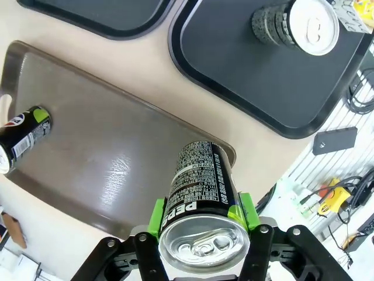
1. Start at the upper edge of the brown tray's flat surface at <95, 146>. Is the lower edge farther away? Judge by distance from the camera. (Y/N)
Y
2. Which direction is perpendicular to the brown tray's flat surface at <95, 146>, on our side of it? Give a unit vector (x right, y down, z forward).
(0.01, 0.47, -0.88)
